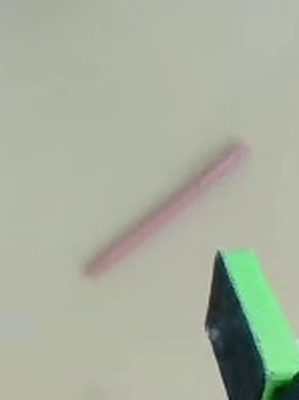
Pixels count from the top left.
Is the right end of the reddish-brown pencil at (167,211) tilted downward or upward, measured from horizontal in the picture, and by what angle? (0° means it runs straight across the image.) Up by 38 deg
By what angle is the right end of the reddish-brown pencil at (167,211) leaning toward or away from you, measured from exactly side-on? Away by 8 deg
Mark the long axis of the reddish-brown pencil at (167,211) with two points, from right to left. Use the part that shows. (247,146) and (86,273)
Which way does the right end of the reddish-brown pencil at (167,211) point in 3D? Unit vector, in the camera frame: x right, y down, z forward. (0.78, -0.61, 0.12)
